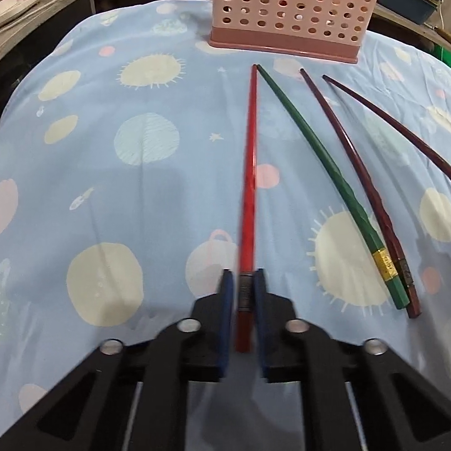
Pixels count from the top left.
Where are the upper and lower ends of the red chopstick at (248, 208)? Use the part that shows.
(254, 64) and (242, 352)

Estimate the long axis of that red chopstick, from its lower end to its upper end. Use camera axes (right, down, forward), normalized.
[0.08, -0.90, 0.43]

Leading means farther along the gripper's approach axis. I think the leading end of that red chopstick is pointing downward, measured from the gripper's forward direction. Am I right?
Nope

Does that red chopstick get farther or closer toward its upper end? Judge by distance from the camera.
Farther

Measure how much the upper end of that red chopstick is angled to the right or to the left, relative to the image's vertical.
2 deg to the right

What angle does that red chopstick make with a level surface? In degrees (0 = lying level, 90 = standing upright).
1 deg

